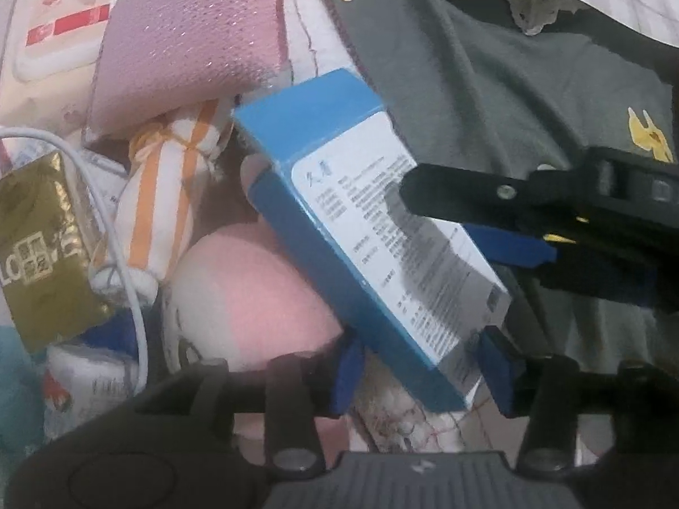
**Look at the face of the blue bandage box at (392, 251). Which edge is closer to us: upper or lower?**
The lower edge

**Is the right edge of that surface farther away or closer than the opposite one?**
Farther away

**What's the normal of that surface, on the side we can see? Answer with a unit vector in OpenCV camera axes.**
[0.50, -0.29, -0.81]

